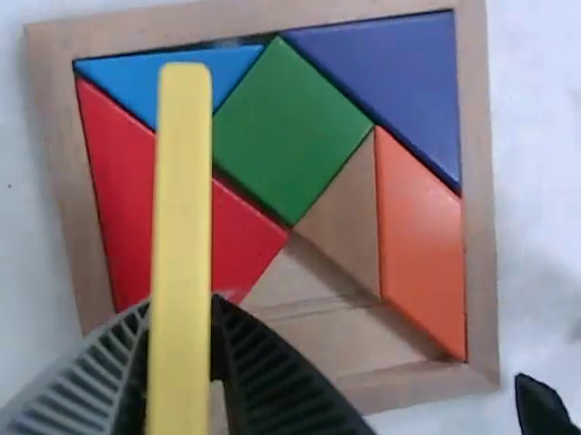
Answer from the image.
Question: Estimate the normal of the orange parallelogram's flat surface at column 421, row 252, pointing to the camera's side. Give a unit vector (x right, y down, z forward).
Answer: x=0.26, y=0.24, z=-0.93

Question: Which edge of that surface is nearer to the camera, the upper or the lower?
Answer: Upper

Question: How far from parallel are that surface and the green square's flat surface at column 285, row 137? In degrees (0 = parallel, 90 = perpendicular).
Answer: 1 degree

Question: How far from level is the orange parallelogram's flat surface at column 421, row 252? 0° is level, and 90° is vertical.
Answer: 1 degree

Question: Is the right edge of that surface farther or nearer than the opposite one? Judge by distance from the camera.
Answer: Farther

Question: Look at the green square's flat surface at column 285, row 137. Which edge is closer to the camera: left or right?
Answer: Left

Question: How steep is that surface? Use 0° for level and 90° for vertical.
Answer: 1 degree

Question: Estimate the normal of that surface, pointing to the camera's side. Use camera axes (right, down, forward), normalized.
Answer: x=0.25, y=0.24, z=-0.94

